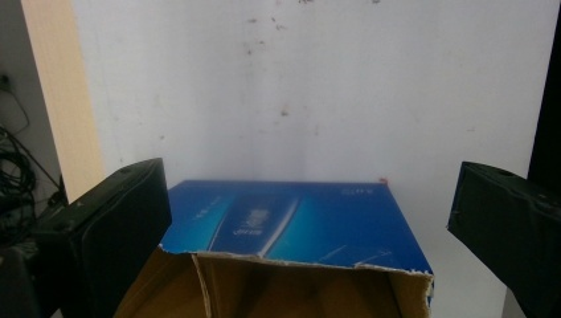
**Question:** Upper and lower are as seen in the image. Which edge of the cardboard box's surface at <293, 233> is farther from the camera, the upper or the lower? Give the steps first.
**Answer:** Normal (right, down, forward): x=-0.02, y=-0.97, z=-0.23
Result: upper

